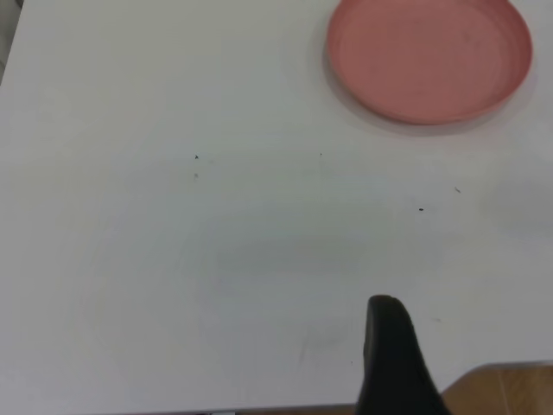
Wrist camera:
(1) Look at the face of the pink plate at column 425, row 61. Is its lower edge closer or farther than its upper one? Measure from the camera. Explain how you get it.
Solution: Normal (right, down, forward): (-0.05, -0.43, -0.90)
Result: closer
